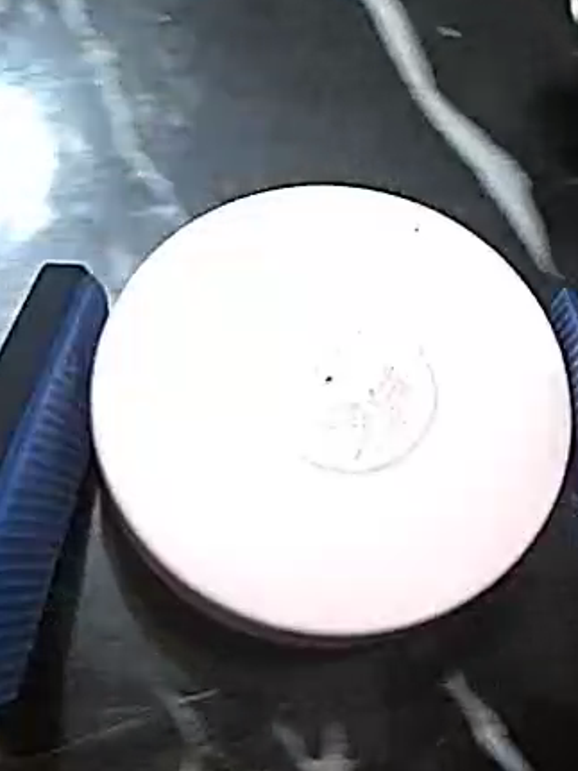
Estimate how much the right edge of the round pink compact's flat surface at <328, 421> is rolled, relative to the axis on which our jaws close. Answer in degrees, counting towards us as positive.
-6
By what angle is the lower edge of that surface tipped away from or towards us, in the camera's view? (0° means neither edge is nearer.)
Towards us by 13 deg
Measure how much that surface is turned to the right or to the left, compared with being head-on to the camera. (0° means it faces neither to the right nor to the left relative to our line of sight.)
To the right by 7 deg
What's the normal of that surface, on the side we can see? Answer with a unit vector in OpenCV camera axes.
(0.09, -0.26, -0.96)
